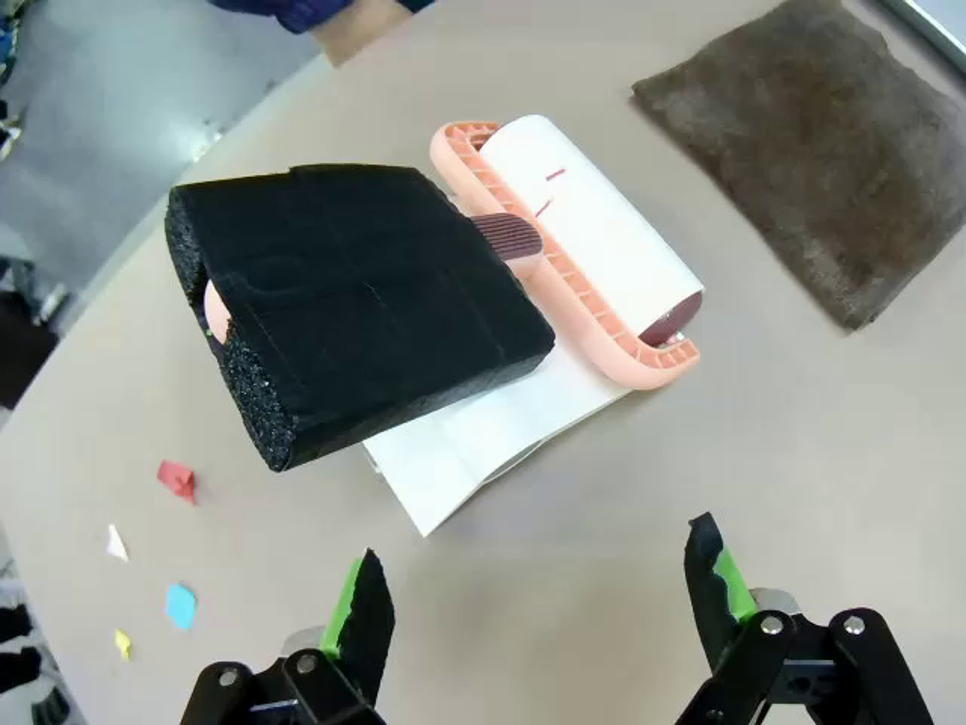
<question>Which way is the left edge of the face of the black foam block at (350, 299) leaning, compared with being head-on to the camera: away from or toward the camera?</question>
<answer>Toward the camera</answer>
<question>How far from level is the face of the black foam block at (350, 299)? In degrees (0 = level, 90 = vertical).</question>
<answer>46 deg</answer>
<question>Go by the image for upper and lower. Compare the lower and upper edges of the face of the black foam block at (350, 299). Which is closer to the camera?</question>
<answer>The lower edge</answer>
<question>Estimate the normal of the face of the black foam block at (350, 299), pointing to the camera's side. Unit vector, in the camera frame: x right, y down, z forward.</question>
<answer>x=0.49, y=-0.49, z=-0.72</answer>
